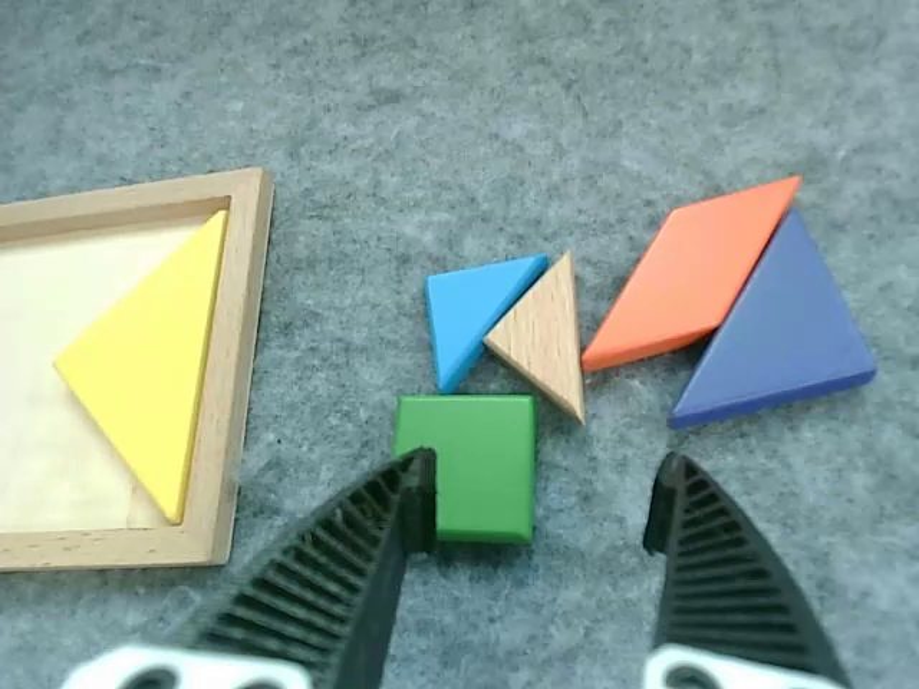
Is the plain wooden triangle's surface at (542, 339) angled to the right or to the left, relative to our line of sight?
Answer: Left
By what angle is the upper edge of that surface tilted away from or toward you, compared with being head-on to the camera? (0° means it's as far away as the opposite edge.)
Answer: Away by 25°
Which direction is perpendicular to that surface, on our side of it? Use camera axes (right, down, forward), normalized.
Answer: [-0.26, -0.41, -0.88]
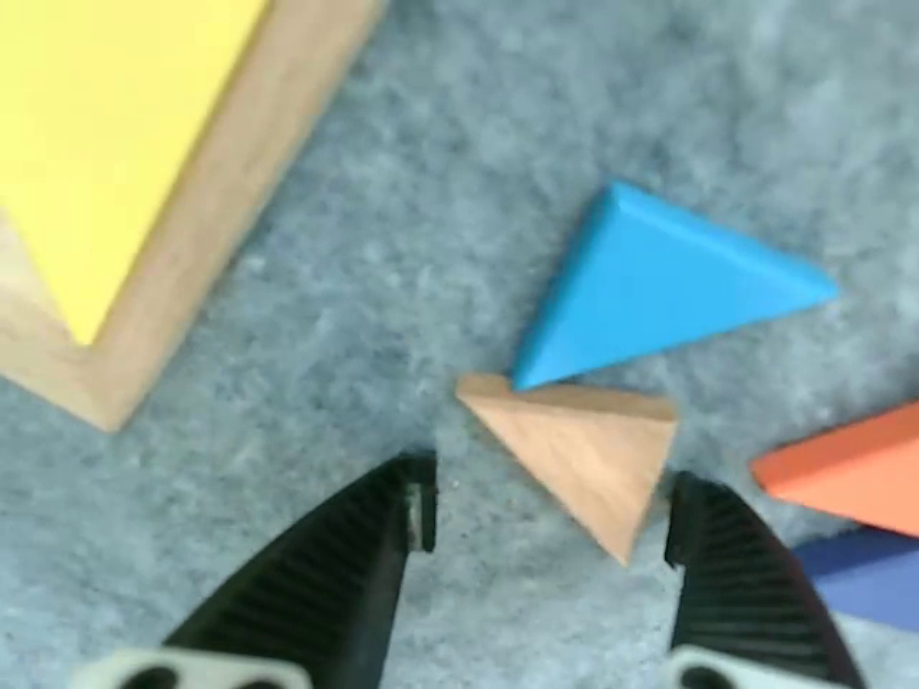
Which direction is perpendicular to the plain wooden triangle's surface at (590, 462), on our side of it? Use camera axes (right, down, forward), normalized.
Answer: [-0.07, 0.50, -0.87]
